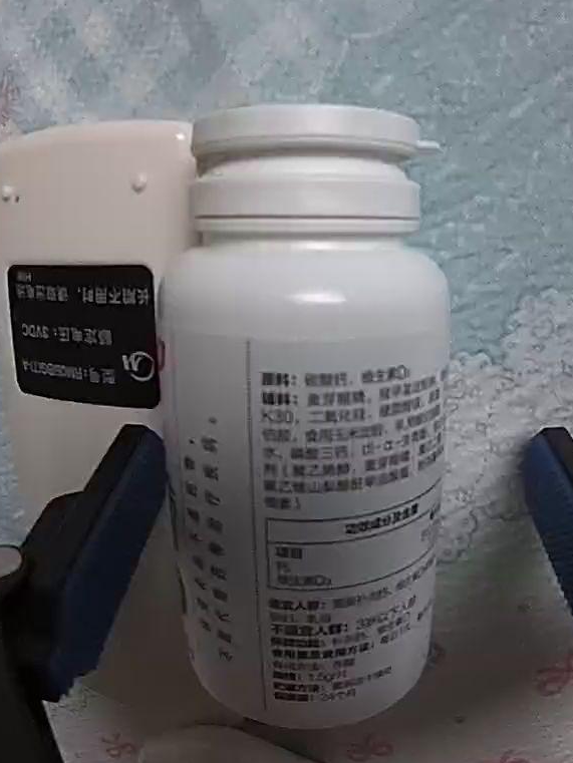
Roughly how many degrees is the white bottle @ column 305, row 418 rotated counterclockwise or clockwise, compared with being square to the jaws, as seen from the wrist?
1 degree clockwise
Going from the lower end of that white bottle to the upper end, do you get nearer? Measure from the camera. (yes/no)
yes
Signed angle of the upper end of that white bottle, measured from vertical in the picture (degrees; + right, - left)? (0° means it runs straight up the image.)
1
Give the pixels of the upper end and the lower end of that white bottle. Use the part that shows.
column 311, row 103 and column 305, row 729
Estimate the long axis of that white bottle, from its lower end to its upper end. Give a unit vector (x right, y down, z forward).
(0.01, -0.97, -0.23)
